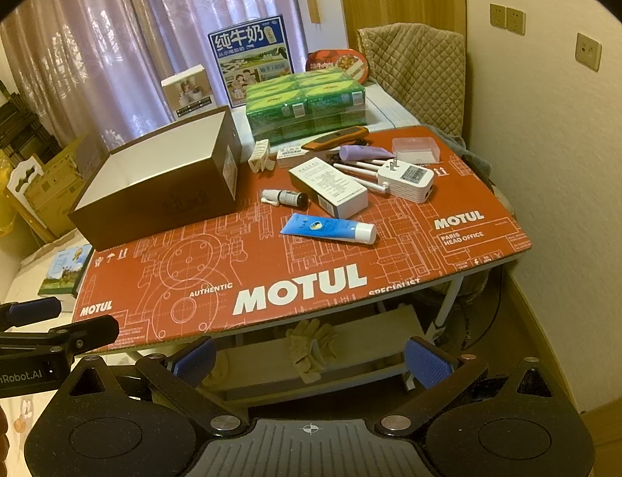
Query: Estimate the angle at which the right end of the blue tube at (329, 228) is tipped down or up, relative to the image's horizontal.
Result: 8 deg down
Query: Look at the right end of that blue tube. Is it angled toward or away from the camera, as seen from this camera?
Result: toward
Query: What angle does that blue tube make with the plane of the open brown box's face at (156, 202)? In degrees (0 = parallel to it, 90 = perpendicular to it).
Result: 36 deg
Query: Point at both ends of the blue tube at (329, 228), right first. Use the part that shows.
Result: (376, 235) and (281, 222)
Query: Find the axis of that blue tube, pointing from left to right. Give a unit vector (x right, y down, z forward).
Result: [0.80, 0.13, -0.58]
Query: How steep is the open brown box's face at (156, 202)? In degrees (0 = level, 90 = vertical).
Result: 90 deg
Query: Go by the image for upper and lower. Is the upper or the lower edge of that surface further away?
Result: lower
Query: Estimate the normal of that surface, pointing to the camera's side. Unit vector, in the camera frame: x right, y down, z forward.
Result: [0.12, 0.72, -0.69]
